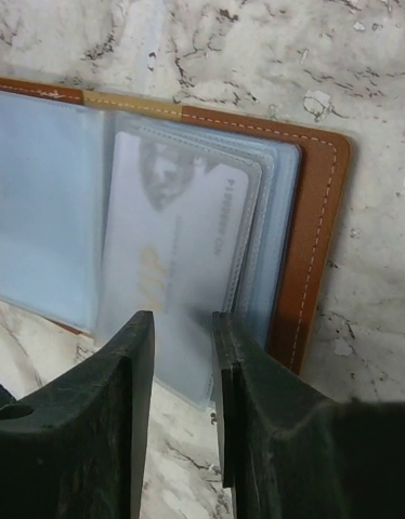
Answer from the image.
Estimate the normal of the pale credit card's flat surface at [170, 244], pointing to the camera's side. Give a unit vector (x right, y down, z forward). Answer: x=-0.56, y=0.25, z=-0.79
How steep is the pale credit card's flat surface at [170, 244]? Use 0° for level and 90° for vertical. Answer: 1°
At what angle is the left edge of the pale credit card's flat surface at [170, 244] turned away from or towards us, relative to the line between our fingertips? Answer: away by 34°
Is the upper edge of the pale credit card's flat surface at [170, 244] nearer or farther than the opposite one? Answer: nearer
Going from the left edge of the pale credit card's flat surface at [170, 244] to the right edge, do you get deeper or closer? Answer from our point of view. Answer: closer
